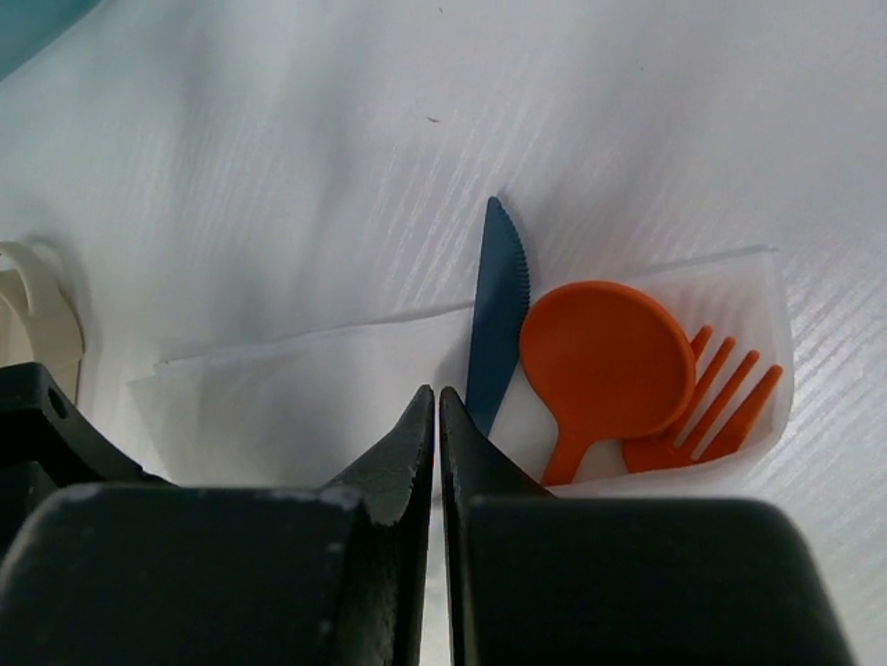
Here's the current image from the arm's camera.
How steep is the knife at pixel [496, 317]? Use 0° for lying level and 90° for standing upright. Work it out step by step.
Ends: upper [509, 198]; lower [484, 434]
Axis, lower to upper (right, down, forward): x=0.07, y=-0.95, z=-0.30
Up: x=-0.36, y=0.27, z=-0.89
Result: 1°
